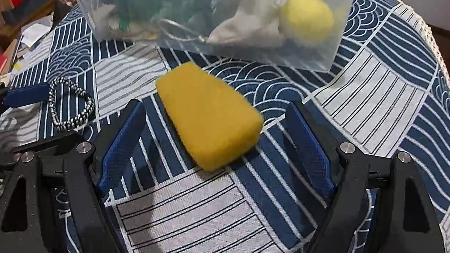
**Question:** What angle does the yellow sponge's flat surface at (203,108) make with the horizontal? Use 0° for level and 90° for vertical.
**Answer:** 5 degrees.

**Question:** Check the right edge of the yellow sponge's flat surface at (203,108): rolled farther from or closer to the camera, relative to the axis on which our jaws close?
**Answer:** Closer to the camera.

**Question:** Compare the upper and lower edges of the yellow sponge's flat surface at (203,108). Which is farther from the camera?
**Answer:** The upper edge.

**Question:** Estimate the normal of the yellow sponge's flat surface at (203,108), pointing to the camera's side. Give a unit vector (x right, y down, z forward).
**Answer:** [-0.19, -0.46, -0.87]

